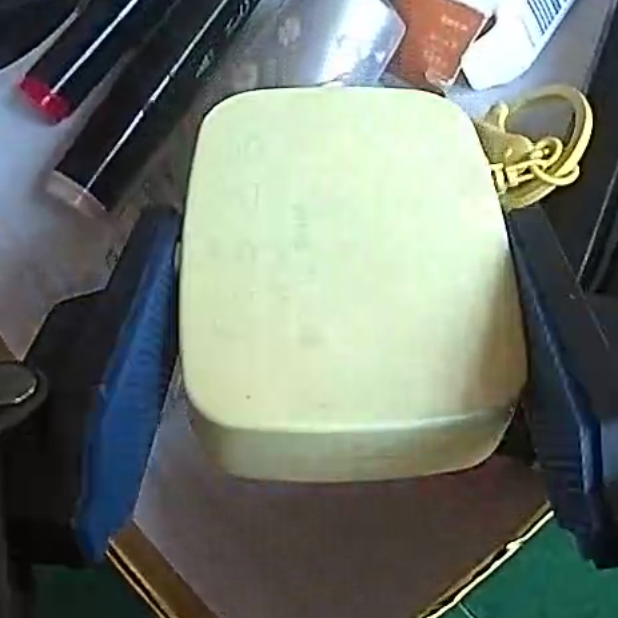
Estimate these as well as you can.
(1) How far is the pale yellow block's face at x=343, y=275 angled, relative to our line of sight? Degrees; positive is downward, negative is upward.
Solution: -24
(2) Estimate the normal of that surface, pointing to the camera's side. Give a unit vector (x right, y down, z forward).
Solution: (-0.02, -0.36, -0.93)
